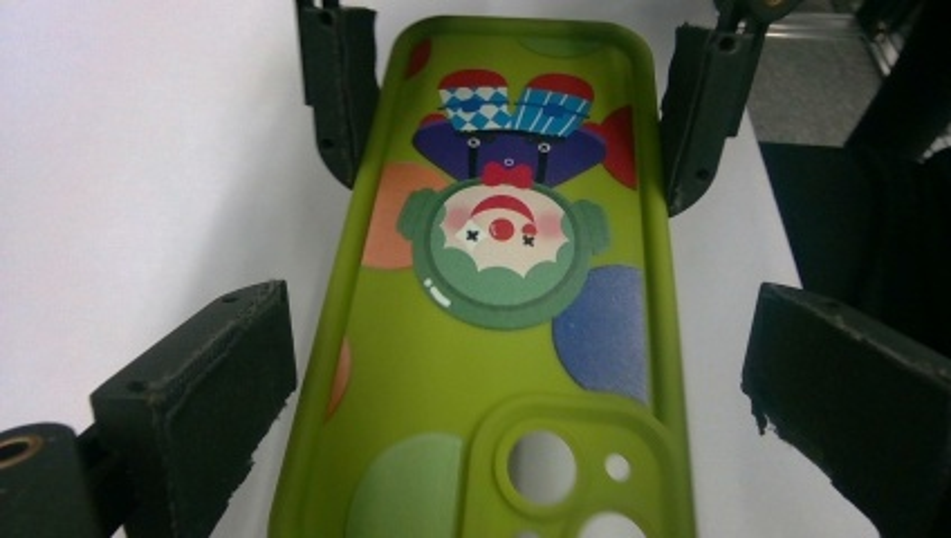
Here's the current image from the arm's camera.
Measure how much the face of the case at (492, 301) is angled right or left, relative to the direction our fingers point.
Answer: Left by 2 degrees.
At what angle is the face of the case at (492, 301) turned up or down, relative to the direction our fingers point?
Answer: Up by 44 degrees.
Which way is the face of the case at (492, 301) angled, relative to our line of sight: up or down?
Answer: Up.
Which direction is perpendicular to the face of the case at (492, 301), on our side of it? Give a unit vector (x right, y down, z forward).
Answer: [-0.02, -0.43, -0.90]
